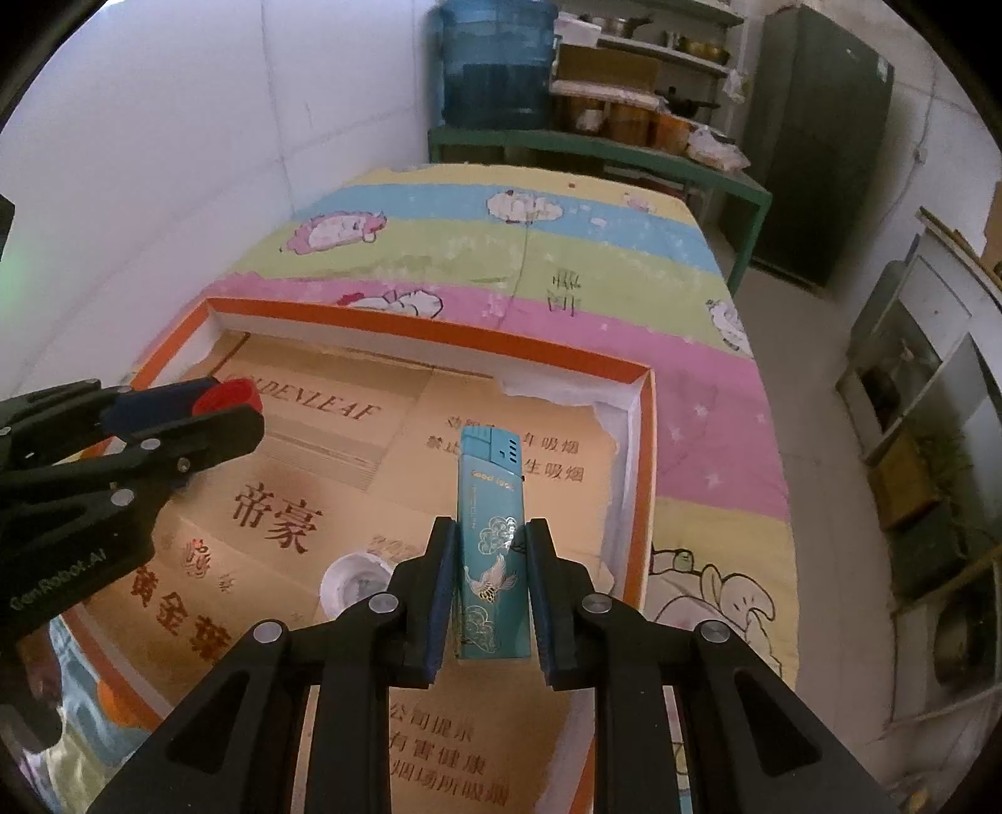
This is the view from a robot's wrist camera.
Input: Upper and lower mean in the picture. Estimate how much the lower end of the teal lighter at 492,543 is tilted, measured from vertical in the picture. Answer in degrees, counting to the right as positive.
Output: 1
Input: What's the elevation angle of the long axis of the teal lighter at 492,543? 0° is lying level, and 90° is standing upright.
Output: 5°
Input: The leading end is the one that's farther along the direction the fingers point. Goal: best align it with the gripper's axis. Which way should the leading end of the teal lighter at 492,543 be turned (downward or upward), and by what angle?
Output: turn it downward by 43°
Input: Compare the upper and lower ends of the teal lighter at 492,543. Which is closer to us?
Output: the lower end
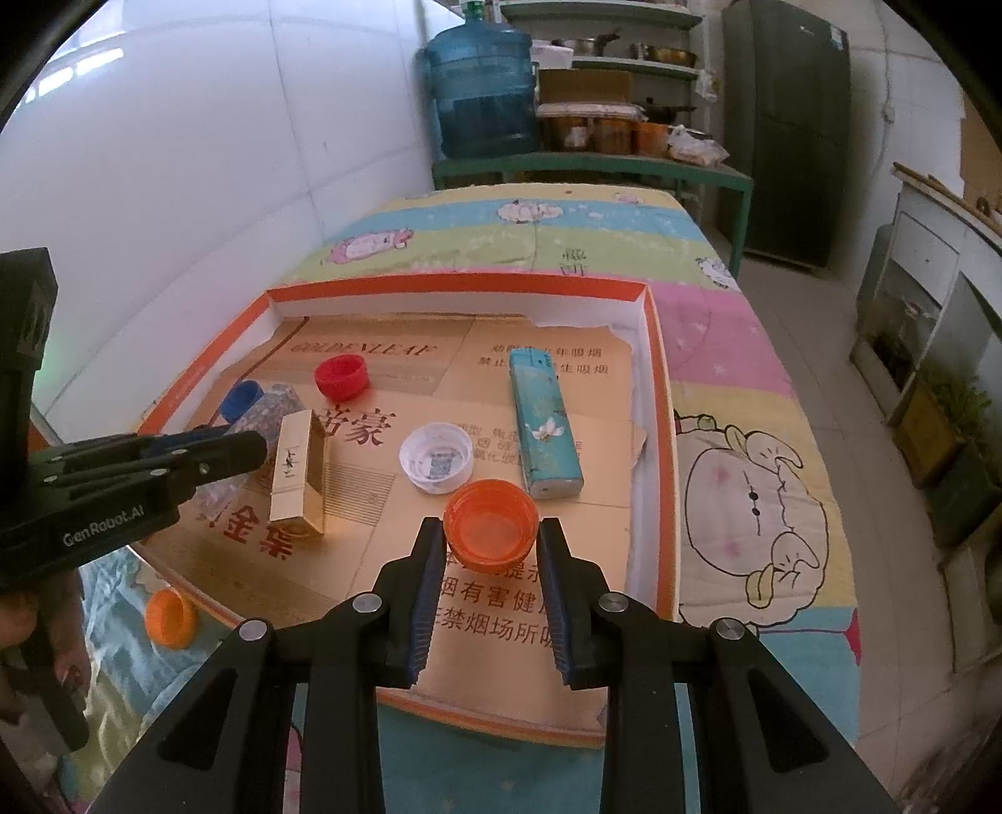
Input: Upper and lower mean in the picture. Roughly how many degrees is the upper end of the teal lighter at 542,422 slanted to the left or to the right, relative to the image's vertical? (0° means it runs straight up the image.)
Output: to the left by 9°
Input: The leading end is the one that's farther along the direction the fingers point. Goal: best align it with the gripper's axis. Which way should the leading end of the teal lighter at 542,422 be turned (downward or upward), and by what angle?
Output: turn it downward by 35°
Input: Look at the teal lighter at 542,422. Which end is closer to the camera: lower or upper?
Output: the lower end
